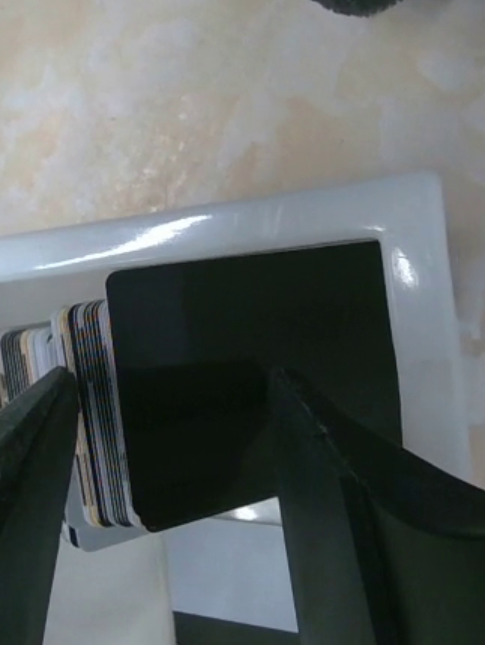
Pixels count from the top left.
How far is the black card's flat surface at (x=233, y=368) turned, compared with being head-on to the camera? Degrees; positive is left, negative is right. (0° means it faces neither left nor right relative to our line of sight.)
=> -16
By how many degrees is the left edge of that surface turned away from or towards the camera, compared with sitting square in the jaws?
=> towards by 12 degrees
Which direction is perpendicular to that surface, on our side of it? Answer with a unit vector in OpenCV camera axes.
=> x=0.29, y=0.04, z=-0.96
